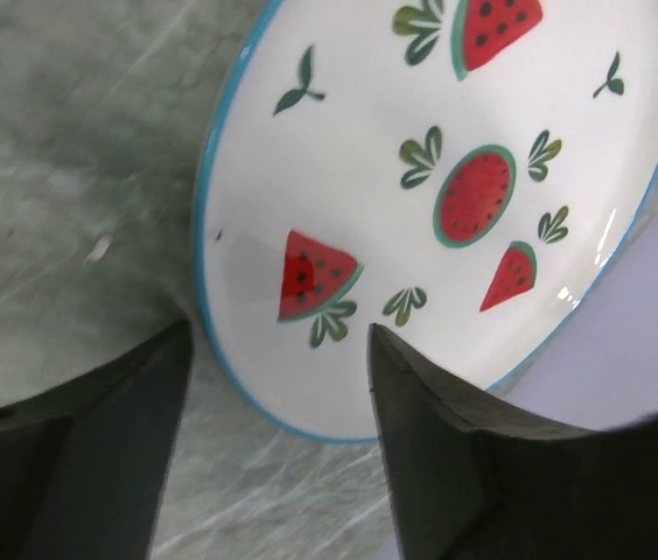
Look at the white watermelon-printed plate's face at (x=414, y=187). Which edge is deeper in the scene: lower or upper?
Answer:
The lower edge.
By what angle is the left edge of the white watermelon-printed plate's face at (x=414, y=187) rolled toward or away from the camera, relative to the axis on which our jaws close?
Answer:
Toward the camera by 27°.
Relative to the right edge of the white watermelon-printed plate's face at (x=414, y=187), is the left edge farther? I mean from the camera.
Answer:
No.
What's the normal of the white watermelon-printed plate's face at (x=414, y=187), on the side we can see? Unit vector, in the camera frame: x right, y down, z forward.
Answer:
x=0.50, y=0.46, z=-0.73
